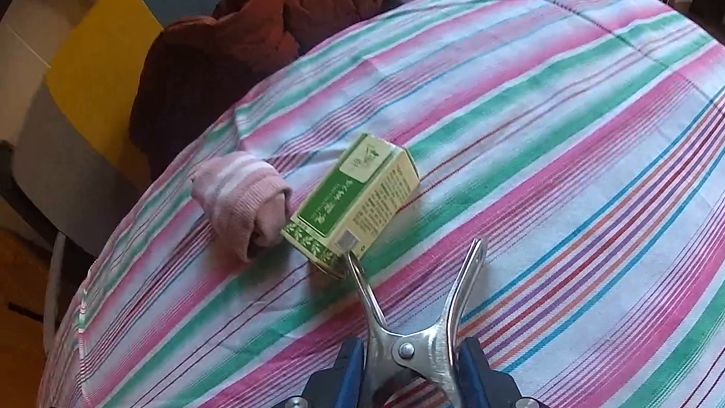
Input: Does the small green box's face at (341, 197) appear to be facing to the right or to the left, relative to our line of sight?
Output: Left.
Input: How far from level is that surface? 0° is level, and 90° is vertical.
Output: 2°.
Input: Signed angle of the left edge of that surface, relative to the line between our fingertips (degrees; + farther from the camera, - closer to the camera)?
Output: 12
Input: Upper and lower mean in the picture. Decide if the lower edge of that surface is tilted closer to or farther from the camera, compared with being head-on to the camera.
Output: Closer.
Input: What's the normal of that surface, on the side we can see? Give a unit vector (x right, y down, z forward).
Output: [-0.34, -0.48, -0.81]
